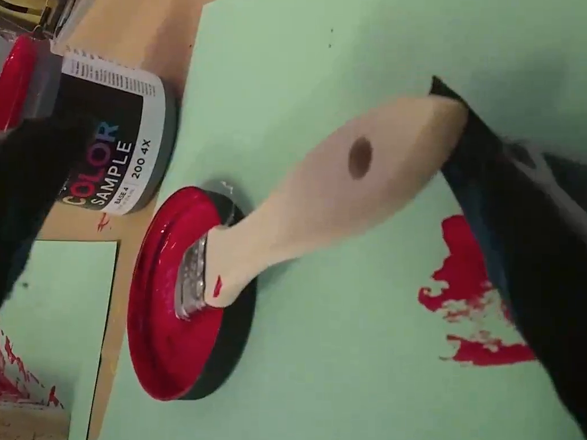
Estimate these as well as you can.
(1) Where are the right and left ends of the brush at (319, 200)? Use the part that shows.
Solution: (461, 101) and (168, 299)
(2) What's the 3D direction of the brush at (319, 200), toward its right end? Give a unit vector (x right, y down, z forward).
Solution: (0.46, -0.30, -0.84)
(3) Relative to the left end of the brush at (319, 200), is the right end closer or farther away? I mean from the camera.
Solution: closer
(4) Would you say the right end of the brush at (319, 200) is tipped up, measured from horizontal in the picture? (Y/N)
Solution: Y
